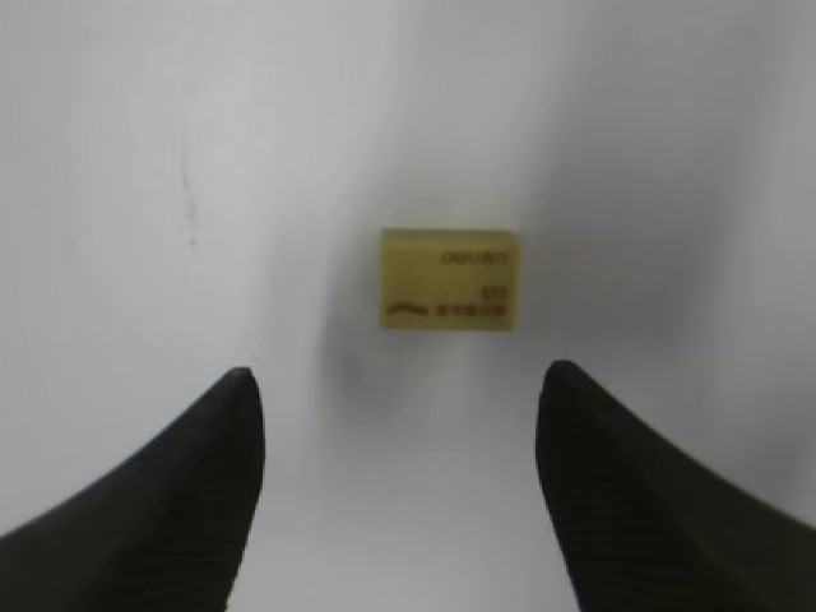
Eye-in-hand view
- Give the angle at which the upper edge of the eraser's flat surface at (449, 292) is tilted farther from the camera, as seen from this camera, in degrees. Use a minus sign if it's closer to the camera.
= -18
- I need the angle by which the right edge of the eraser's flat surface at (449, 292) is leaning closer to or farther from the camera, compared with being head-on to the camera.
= 4 deg farther
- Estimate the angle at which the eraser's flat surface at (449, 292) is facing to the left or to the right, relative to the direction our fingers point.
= 1 deg left
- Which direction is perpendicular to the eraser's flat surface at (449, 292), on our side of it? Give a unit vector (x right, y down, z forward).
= x=0.00, y=0.32, z=-0.95
